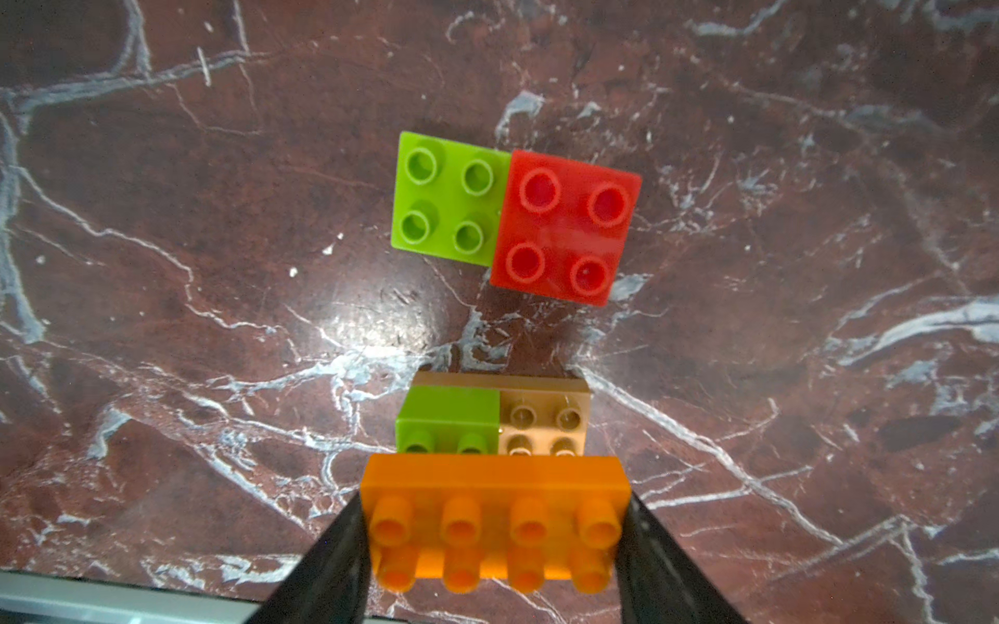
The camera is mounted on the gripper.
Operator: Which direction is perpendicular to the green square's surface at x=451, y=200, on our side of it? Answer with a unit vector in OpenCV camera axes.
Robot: (-0.05, 0.33, -0.94)
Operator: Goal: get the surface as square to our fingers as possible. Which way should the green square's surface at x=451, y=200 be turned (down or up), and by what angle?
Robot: Turn it 8 deg down
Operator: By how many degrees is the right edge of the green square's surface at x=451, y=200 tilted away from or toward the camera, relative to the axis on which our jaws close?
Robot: 3 deg toward
